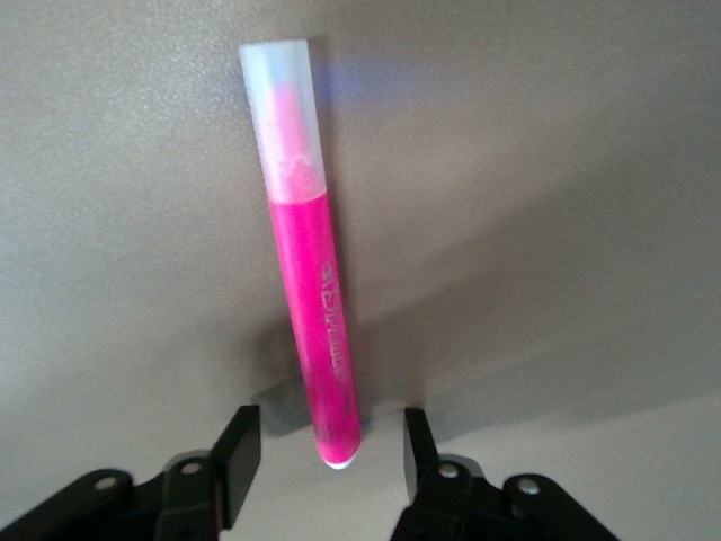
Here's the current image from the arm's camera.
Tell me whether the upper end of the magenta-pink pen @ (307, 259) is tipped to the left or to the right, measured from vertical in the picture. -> to the left
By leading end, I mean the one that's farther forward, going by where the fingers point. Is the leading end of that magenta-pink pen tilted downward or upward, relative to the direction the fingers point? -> downward
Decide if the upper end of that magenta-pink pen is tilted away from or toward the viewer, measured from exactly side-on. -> toward the viewer
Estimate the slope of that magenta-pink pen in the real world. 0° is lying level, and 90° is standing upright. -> 2 degrees
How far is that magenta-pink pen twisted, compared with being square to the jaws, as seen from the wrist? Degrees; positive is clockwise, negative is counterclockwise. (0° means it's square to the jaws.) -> -5
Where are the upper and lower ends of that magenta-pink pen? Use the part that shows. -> (272, 41) and (341, 468)
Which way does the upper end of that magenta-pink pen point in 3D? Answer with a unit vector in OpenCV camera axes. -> [-0.10, -0.91, -0.40]
